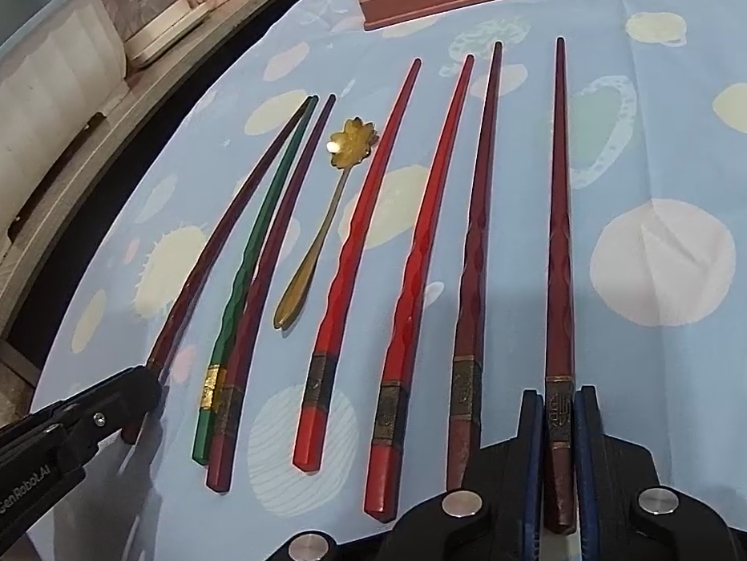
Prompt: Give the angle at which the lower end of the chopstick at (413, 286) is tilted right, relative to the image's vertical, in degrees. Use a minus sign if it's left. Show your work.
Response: Ends: lower (378, 521); upper (471, 55)
Result: -11

